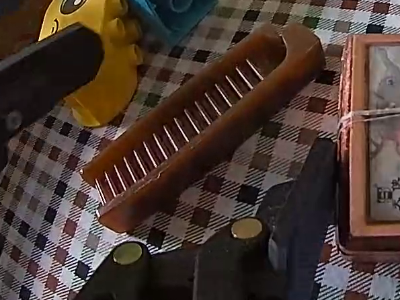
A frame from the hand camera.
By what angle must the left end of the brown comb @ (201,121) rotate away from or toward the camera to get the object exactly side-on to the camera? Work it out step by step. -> Ends: left (96,216); right (313,30)
Axis, right to left (right, down, forward): [-0.76, 0.65, 0.06]
Result: Turn it 1° toward the camera.
